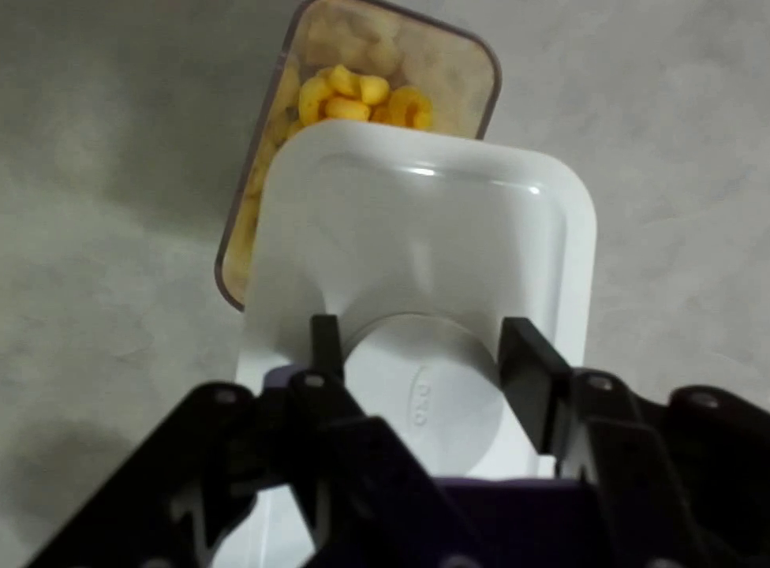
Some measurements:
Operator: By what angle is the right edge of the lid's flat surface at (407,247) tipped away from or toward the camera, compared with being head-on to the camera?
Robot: away by 16°
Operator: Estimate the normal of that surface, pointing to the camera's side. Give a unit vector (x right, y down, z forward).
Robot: [0.24, 0.05, -0.97]
